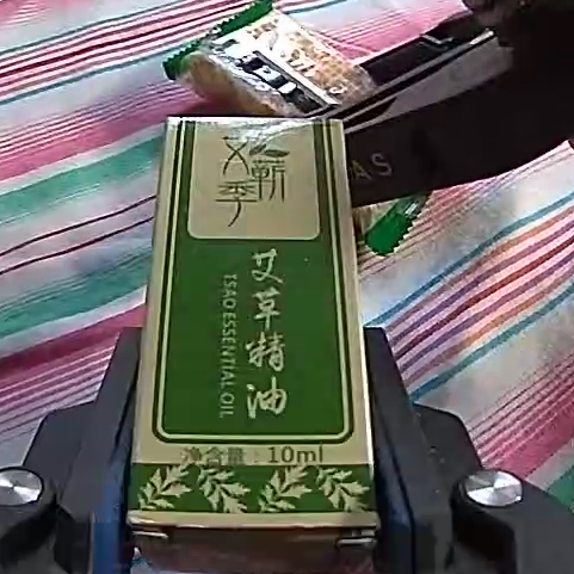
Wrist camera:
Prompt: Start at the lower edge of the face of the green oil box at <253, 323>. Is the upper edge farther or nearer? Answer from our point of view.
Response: Farther

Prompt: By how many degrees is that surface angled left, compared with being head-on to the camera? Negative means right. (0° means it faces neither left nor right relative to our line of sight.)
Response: 0

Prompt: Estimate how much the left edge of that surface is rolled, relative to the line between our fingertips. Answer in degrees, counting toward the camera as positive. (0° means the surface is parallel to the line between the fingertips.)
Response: -1

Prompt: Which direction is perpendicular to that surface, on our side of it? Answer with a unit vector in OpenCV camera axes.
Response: [0.04, -0.44, -0.90]

